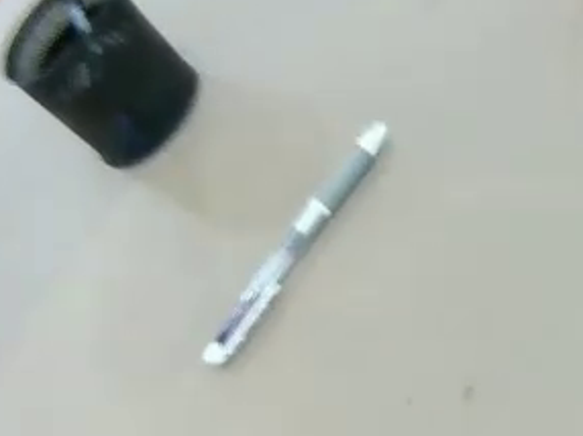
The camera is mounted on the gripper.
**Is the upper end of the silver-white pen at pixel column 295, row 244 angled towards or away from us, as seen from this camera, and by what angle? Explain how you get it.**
Ends: upper column 387, row 127; lower column 209, row 365
Axis, lower to upper (right, down, forward): (0.61, -0.79, 0.08)
Result: Away by 3 deg.

